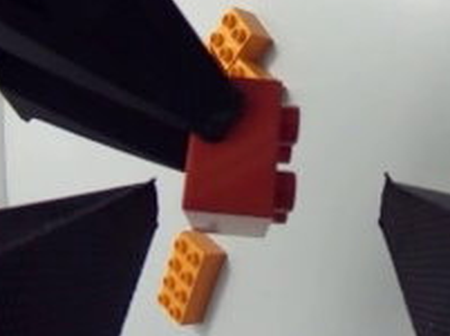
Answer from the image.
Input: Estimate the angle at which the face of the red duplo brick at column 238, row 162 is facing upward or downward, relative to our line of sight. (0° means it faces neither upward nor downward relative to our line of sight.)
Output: 9° up
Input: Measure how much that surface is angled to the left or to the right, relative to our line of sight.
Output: 4° left
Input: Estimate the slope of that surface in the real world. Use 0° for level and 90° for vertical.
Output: 45°
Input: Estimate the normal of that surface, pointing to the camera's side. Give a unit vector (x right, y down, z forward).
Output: [-0.09, -0.15, -0.98]
